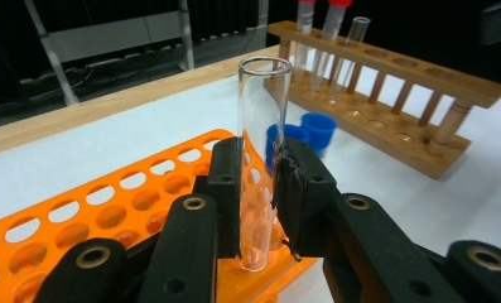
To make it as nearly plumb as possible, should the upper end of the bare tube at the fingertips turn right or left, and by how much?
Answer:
0°.
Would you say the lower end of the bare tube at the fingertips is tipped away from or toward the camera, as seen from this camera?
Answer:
Away from the camera.
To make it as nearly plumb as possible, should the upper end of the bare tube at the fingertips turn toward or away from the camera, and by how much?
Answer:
Turn it toward the camera by 5°.
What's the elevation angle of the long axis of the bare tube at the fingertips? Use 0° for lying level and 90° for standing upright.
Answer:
85°.
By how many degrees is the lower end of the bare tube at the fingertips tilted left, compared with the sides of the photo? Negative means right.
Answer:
5
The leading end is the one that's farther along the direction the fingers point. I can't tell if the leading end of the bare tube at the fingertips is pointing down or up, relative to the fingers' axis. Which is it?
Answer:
Down.
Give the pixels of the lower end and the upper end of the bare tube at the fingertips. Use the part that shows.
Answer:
(252, 270) and (270, 57)
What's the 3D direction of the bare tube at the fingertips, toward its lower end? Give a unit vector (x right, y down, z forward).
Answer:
x=-0.05, y=0.82, z=0.57
